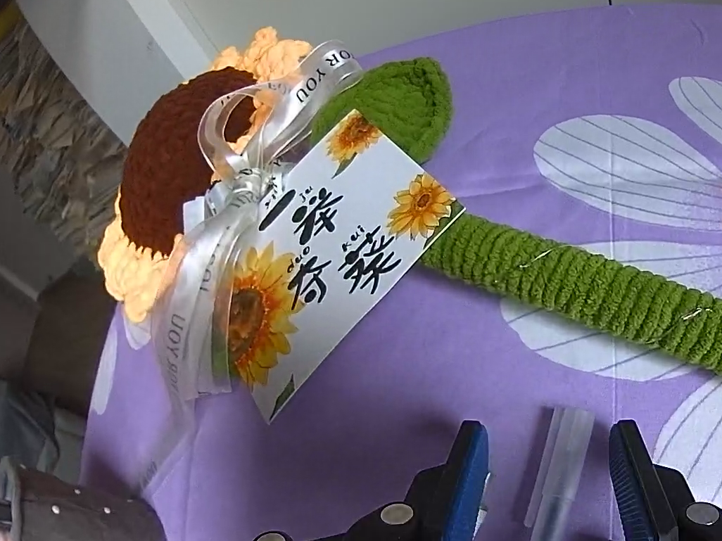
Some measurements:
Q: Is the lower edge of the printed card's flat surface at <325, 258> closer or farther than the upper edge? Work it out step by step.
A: Normal (right, down, forward): x=-0.53, y=-0.35, z=-0.77
Result: closer
